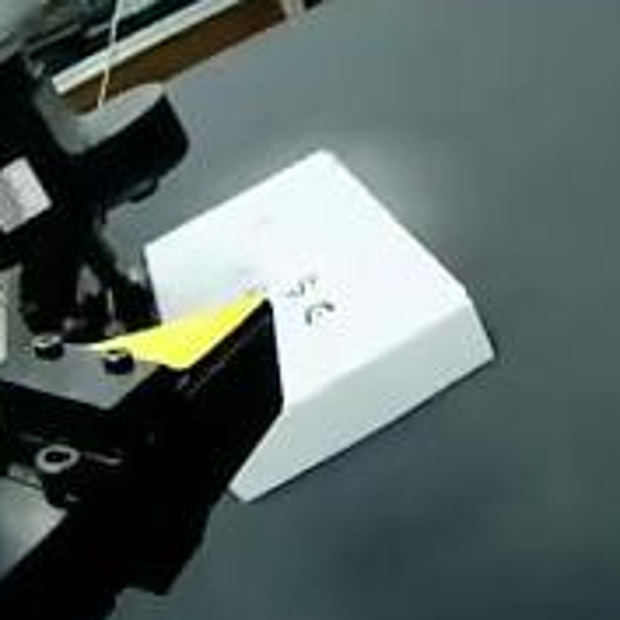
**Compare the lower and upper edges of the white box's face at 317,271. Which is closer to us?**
lower

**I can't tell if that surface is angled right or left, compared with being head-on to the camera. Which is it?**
left

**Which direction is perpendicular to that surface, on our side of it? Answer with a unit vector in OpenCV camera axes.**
(-0.39, -0.72, -0.57)

